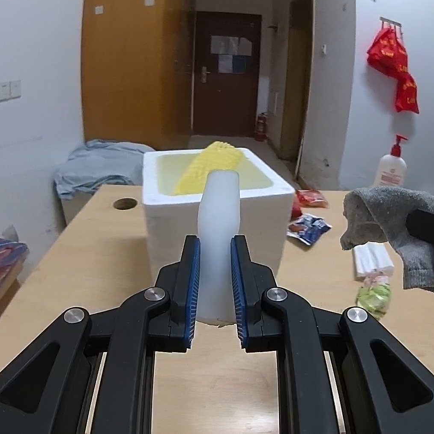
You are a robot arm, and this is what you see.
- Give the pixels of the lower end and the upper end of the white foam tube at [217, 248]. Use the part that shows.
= [213, 325] and [221, 170]
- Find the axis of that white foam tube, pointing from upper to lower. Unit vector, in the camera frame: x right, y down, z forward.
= [-0.05, 0.86, -0.51]
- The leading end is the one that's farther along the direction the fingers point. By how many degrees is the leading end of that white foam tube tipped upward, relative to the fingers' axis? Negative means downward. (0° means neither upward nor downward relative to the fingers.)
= 35
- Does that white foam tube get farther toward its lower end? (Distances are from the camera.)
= No.
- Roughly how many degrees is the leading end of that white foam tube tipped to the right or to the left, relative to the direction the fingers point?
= To the right by 4°.
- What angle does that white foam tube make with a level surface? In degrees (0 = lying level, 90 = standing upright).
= 27°.
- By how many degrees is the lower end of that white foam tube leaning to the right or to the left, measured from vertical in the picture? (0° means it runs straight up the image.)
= To the left by 3°.
